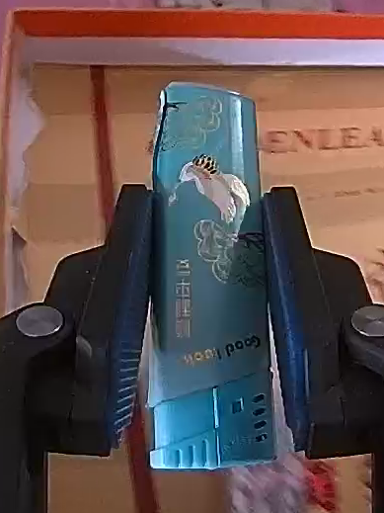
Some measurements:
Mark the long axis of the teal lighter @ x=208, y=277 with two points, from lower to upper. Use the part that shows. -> x=207, y=469 and x=208, y=83
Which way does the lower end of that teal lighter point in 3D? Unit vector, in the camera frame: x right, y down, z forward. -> [-0.02, 0.95, -0.31]
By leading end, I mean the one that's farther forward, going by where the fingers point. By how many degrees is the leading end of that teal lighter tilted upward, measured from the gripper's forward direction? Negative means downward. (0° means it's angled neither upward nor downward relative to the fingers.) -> 37
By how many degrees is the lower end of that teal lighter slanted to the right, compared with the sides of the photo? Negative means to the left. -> 0
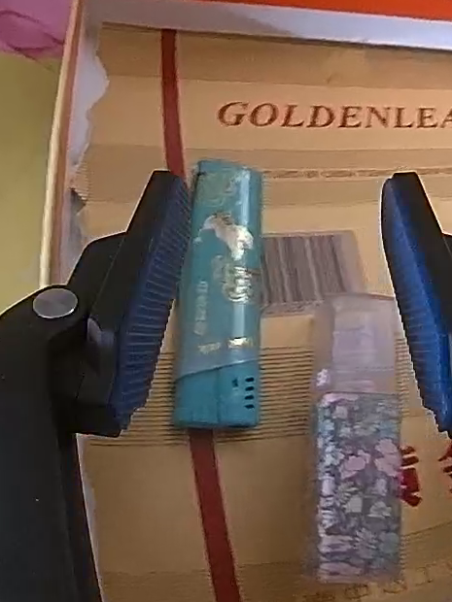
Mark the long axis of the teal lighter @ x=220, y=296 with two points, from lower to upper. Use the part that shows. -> x=212, y=429 and x=230, y=161
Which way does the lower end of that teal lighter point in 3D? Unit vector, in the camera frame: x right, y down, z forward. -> [-0.06, 0.93, -0.37]
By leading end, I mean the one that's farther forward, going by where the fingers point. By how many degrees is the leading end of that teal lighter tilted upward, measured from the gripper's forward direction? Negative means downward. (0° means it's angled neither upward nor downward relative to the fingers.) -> 27
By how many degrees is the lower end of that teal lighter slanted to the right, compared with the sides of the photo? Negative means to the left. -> -4
